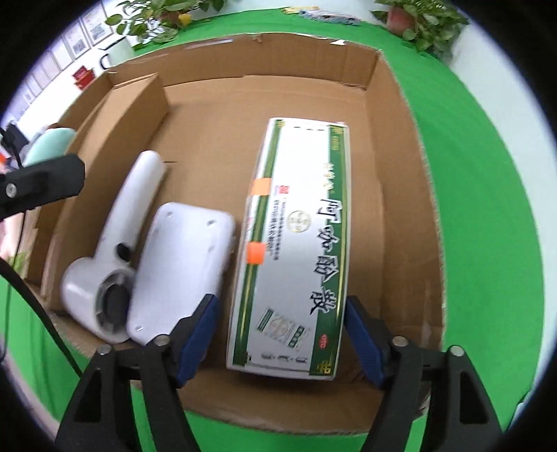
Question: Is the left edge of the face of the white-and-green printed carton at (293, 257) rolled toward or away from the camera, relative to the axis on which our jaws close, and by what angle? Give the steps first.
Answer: Normal (right, down, forward): (-0.02, -0.30, -0.95)
Line between the fingertips: (1.00, 0.00, -0.01)
Result: Away from the camera by 1°.

